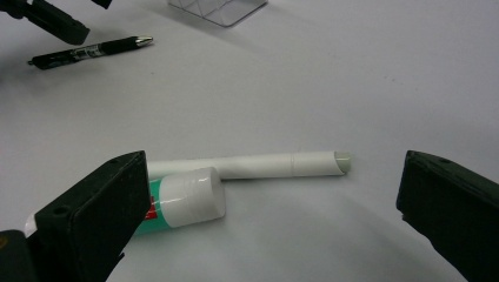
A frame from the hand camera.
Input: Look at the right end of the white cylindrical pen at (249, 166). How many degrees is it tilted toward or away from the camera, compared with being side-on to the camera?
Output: toward by 12°
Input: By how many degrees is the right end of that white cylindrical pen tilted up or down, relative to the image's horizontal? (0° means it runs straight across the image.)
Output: up by 1°
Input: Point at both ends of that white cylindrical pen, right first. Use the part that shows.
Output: (350, 164) and (147, 167)
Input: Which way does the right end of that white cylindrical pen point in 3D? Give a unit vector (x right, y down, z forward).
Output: (0.98, -0.03, -0.18)
